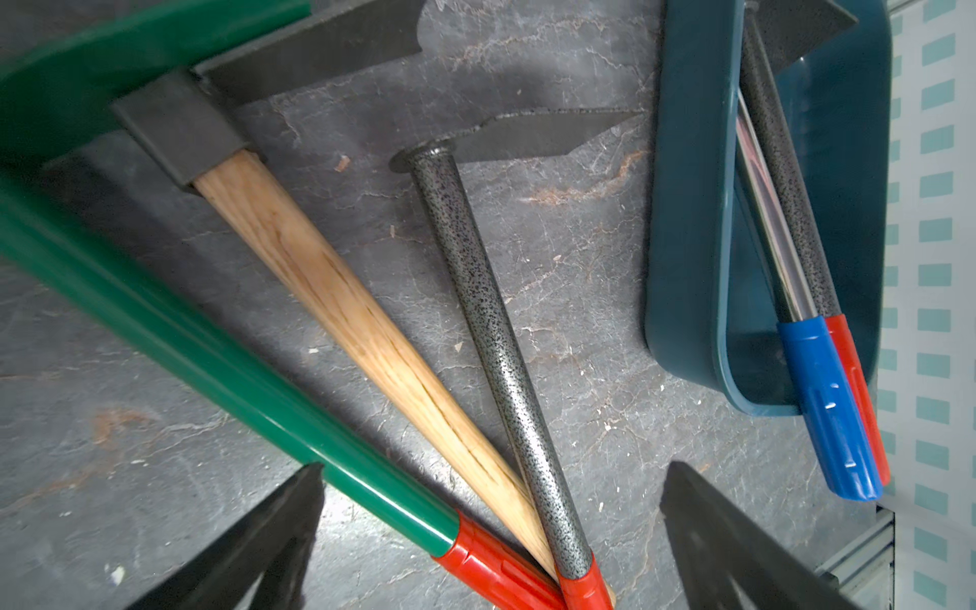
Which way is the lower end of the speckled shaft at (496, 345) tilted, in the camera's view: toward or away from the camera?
Away
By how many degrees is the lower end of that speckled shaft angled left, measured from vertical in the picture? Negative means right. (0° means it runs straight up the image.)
-19
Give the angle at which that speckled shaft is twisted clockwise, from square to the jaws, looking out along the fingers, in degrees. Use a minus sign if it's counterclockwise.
-21
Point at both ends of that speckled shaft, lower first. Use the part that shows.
(579, 578) and (427, 147)
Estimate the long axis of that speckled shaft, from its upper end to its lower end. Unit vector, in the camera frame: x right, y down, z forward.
(0.34, 0.92, 0.19)
